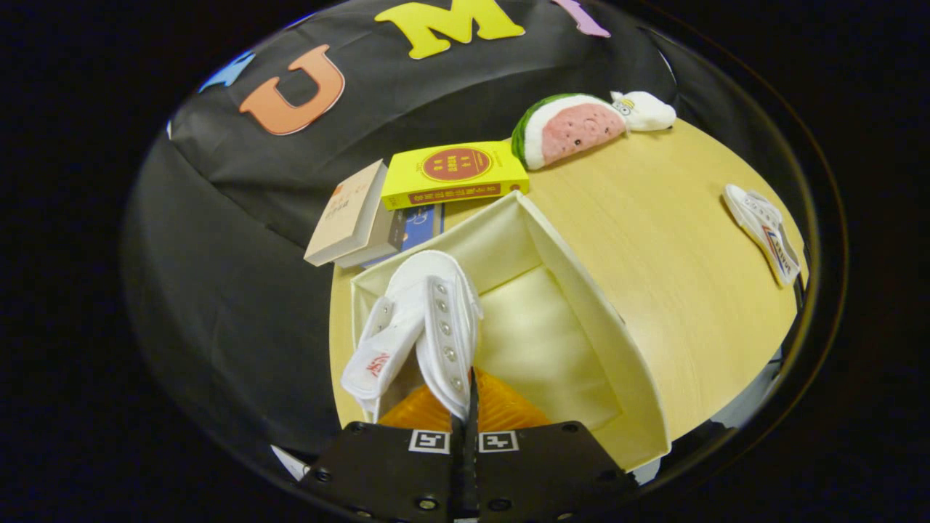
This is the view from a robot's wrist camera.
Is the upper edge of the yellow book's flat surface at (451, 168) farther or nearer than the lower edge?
Farther

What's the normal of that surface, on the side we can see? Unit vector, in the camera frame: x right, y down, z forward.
[-0.10, -0.46, -0.88]

